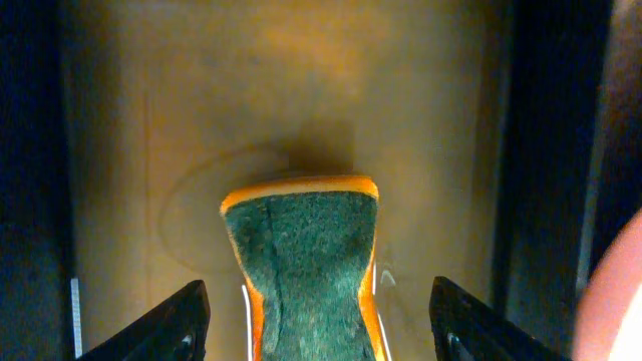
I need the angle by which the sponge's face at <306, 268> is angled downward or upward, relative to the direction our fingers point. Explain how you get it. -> Normal (right, down, forward): [0.01, 0.06, -1.00]
Fingers: [0.01, -0.44, 0.90]
Result: 23 deg up.
